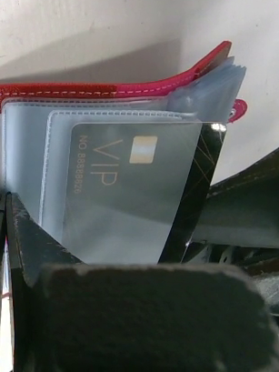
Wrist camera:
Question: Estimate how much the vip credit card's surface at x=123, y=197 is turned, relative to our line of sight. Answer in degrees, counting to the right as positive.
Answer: 6

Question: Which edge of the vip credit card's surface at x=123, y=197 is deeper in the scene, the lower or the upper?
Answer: Lower.

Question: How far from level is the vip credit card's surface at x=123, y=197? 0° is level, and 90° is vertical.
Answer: 44°.

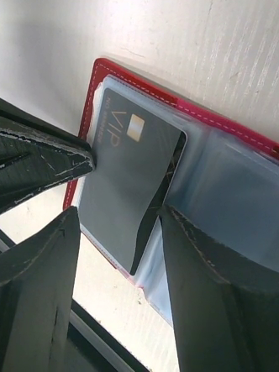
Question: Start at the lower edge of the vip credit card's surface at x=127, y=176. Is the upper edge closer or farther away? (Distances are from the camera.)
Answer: Closer.

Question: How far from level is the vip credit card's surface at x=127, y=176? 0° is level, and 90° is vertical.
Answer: 2°.

